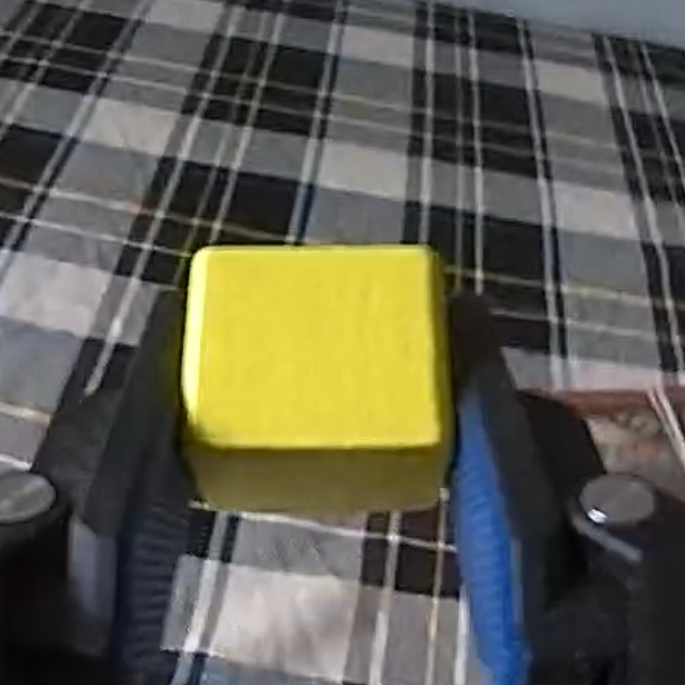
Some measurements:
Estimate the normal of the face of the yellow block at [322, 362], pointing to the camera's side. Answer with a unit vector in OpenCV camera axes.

(0.00, -0.37, -0.93)

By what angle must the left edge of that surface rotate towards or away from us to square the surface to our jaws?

turn it towards us by 2 degrees

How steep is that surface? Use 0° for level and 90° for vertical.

21 degrees

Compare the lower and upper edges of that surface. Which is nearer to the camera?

the lower edge

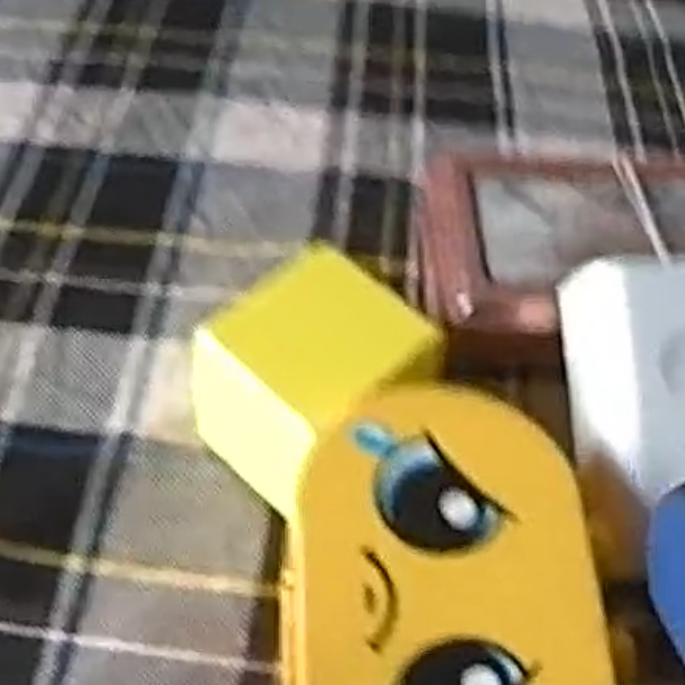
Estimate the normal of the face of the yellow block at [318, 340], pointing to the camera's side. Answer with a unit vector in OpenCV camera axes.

(0.07, -0.60, -0.80)

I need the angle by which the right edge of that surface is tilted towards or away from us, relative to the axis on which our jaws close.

0 degrees

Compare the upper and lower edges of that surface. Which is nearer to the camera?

the lower edge

